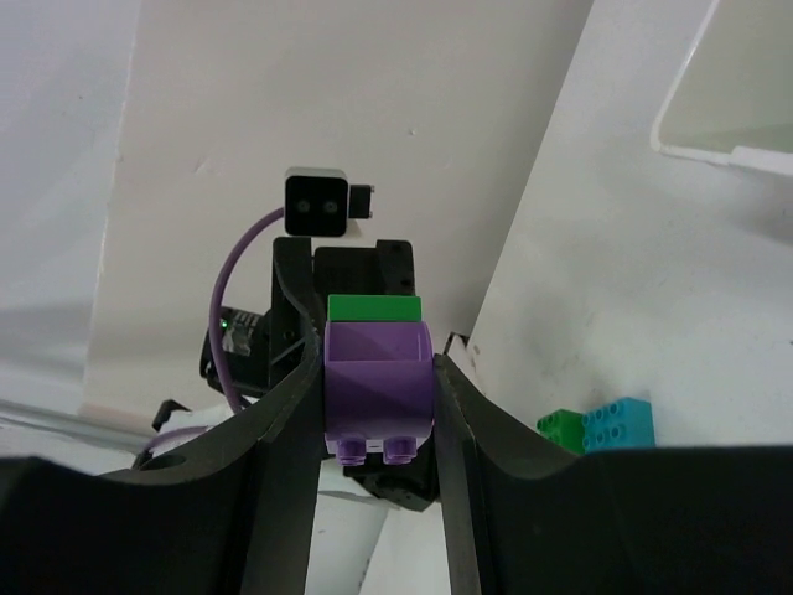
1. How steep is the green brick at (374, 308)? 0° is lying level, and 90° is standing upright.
75 deg
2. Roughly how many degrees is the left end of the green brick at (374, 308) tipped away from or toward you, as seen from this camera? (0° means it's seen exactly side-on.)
0 deg
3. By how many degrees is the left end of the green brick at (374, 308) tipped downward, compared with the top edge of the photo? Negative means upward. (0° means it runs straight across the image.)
-1
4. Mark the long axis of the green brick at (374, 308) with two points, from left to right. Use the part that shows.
(327, 307) and (420, 309)
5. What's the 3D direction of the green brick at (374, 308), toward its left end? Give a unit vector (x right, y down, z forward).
(-1.00, -0.02, -0.05)
